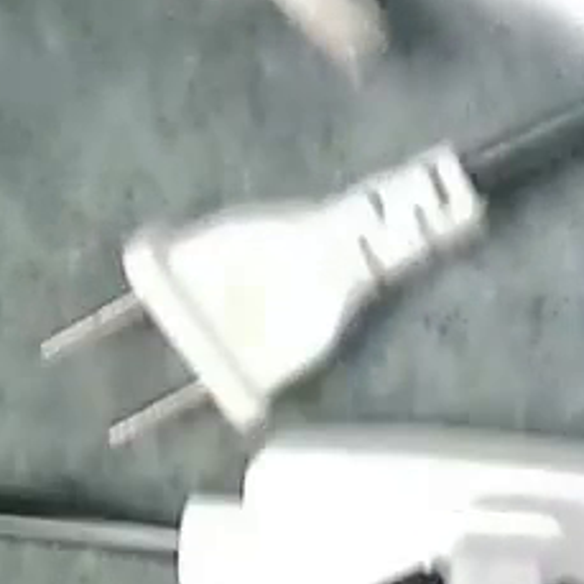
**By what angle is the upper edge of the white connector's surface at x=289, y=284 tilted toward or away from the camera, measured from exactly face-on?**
toward the camera by 3 degrees

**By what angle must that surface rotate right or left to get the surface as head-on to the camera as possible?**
turn it right by 9 degrees

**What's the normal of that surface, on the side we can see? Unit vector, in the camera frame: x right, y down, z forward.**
(-0.16, 0.06, -0.99)

